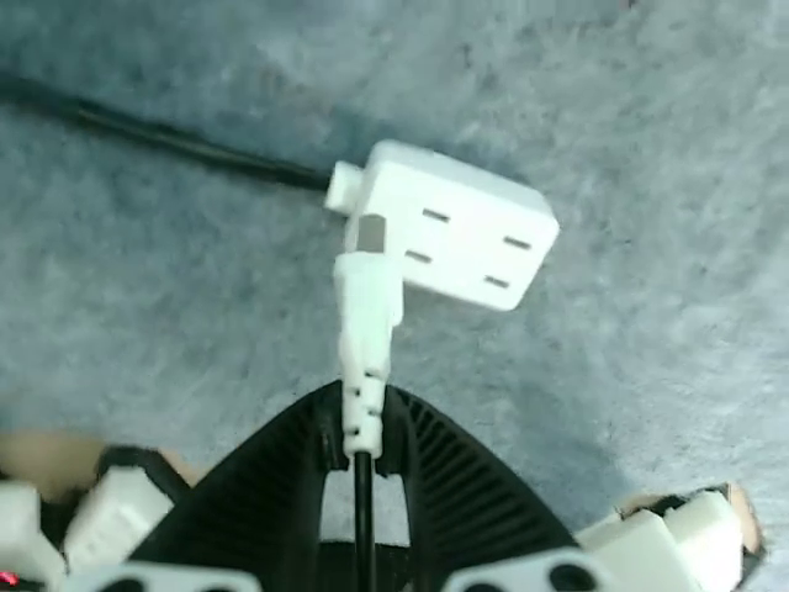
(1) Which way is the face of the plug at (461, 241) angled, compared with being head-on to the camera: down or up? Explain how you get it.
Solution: Normal (right, down, forward): (0.02, 0.54, -0.84)
Result: down
